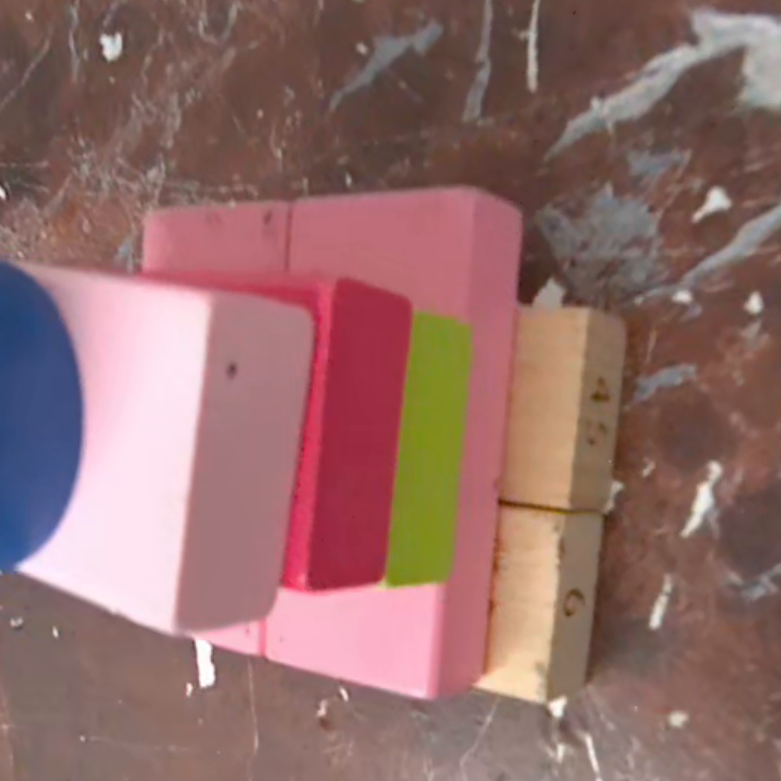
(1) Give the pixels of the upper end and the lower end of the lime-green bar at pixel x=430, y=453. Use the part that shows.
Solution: x=442, y=314 and x=418, y=588
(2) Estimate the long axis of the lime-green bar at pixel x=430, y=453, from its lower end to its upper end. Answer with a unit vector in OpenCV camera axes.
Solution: x=0.09, y=-1.00, z=0.04
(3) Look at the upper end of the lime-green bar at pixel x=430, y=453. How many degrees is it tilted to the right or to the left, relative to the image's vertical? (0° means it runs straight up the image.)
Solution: 5 degrees right
